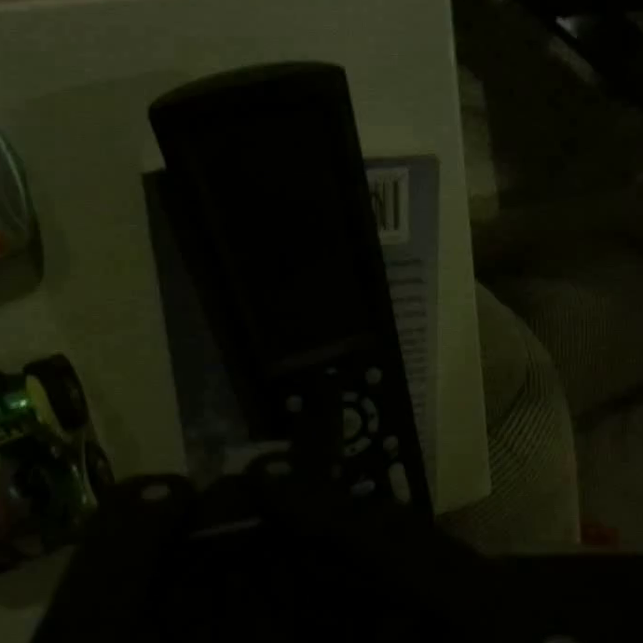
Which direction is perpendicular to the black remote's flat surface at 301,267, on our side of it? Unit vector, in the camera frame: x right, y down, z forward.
(0.24, 0.34, -0.91)
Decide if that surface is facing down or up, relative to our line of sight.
down
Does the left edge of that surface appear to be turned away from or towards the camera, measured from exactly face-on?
towards
